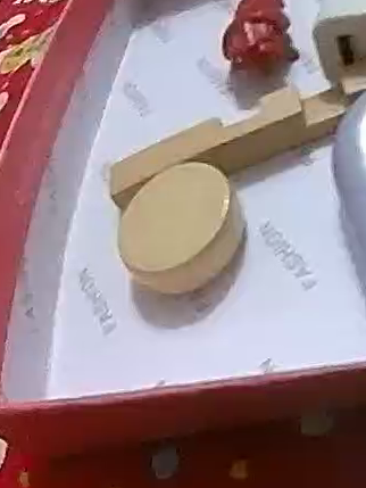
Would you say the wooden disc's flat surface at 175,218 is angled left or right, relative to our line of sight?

left

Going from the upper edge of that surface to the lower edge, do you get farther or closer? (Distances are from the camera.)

closer

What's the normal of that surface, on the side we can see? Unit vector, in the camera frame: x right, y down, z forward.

x=-0.42, y=-0.52, z=-0.74

